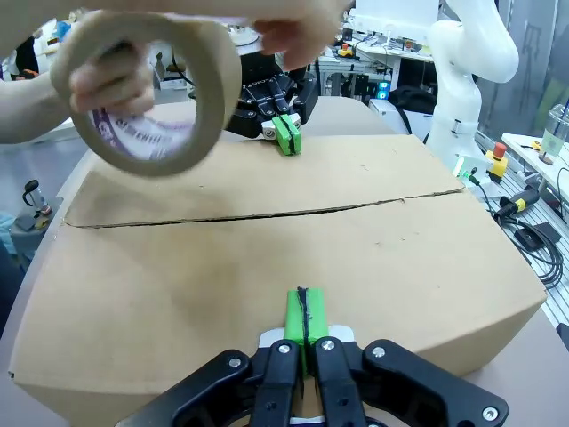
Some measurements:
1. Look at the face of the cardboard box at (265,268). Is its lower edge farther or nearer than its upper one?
Nearer.
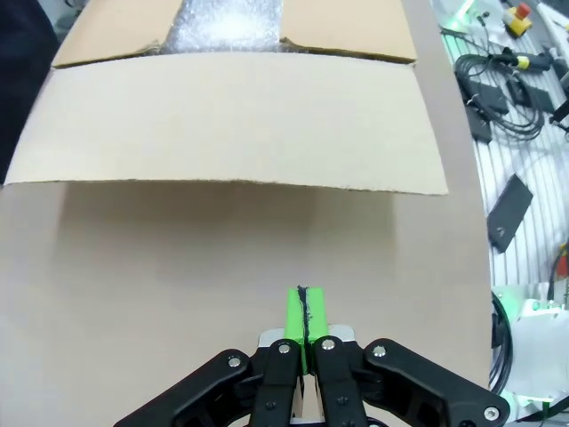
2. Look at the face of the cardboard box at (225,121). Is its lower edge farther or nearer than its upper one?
Nearer.
